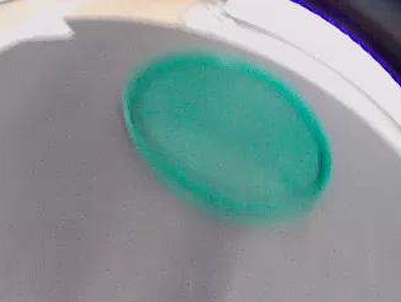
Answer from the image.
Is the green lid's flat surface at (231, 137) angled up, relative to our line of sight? yes
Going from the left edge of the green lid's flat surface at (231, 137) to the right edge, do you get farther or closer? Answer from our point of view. farther
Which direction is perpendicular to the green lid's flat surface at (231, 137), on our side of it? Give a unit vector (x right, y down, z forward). x=0.18, y=-0.49, z=-0.85
